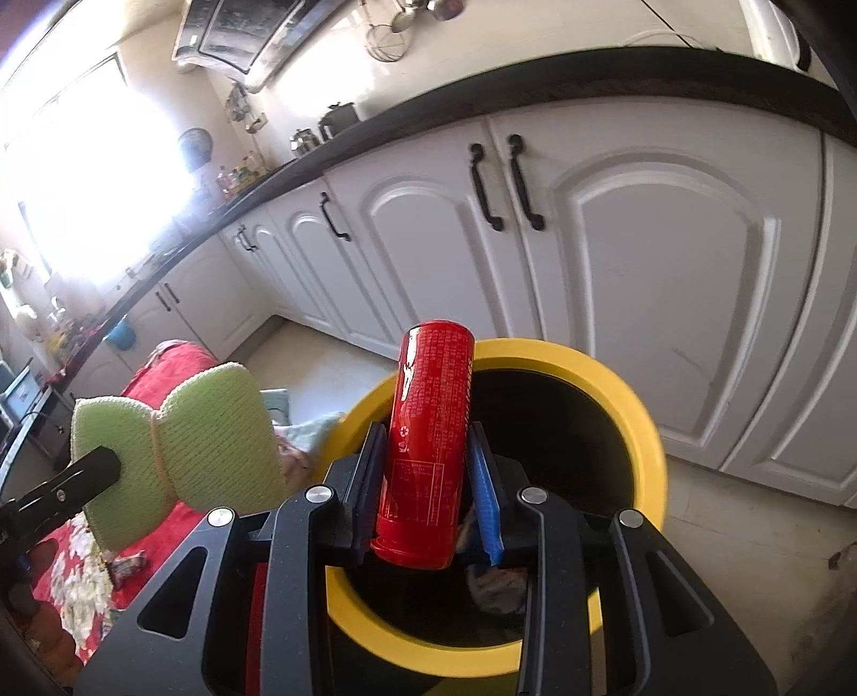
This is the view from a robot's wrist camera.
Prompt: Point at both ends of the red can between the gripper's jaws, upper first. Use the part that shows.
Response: (439, 320) and (410, 567)

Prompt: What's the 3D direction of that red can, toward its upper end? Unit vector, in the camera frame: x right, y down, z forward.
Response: x=0.11, y=-0.91, z=0.39

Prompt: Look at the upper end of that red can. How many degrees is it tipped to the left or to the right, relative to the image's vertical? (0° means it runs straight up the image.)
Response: right by 7 deg

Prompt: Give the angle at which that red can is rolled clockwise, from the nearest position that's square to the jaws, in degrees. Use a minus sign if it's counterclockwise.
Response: 8

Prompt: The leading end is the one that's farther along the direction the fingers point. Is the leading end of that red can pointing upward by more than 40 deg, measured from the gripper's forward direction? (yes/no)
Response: yes

